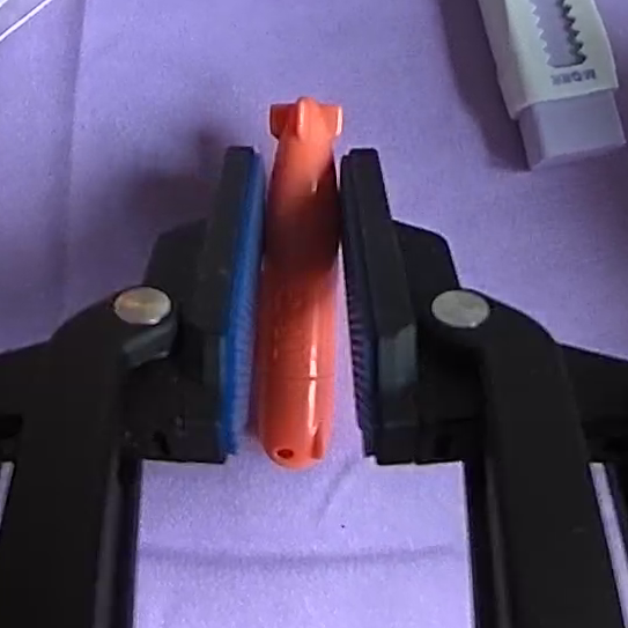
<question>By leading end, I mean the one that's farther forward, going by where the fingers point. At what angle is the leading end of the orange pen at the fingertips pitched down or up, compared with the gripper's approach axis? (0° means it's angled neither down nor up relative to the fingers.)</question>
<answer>up by 53 deg</answer>
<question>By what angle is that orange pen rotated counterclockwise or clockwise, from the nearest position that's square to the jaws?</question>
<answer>clockwise by 3 deg</answer>
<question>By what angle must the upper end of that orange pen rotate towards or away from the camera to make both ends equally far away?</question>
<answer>turn it away from the camera by 2 deg</answer>
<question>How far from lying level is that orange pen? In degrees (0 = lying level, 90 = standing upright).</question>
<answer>7 deg</answer>
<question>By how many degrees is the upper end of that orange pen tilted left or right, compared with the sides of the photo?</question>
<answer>right by 2 deg</answer>
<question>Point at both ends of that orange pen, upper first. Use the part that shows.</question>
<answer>(306, 98) and (292, 467)</answer>
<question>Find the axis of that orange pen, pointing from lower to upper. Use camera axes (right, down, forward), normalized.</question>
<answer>x=0.04, y=-1.00, z=-0.08</answer>
